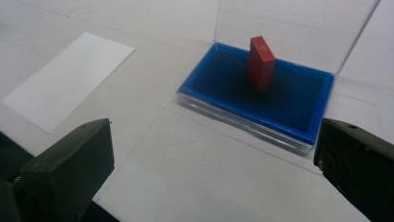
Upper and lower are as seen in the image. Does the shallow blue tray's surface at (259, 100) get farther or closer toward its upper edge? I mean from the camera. farther
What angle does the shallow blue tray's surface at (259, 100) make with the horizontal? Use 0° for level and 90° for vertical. 1 degree
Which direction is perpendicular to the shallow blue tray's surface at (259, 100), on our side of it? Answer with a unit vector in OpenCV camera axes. x=-0.09, y=-0.57, z=-0.82
